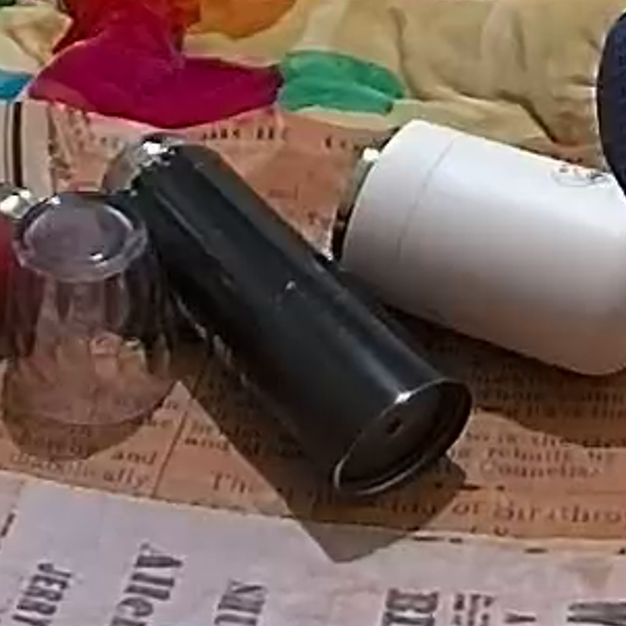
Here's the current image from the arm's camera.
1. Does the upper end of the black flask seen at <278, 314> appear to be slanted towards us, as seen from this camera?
No
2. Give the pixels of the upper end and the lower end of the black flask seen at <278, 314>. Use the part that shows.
<137, 146> and <421, 476>
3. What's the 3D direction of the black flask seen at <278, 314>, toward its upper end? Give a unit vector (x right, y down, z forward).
[-0.54, -0.63, 0.56]
